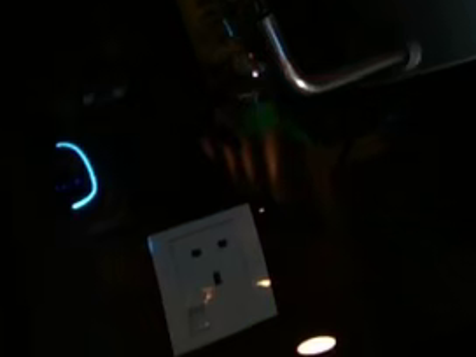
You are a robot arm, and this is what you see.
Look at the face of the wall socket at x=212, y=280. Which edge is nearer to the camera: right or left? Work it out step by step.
Normal (right, down, forward): (0.34, 0.02, -0.94)
Result: the left edge

